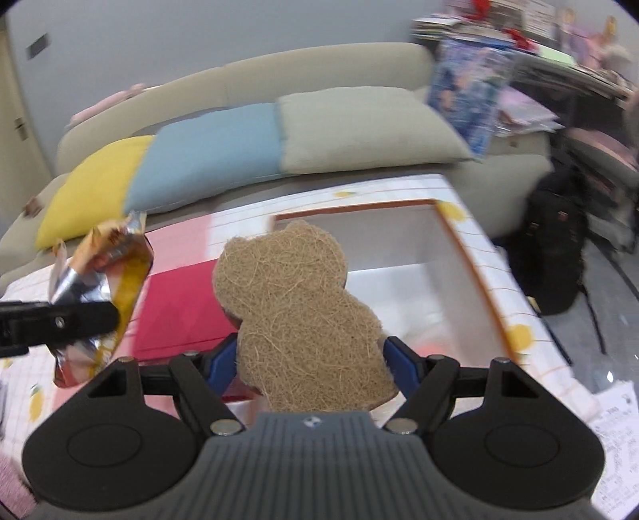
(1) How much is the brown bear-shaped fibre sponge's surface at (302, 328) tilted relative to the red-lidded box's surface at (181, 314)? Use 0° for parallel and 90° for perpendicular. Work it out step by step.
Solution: Normal (right, down, forward): [0.02, -0.56, -0.83]
Other normal: [-0.11, -0.72, -0.68]
Result: 15°
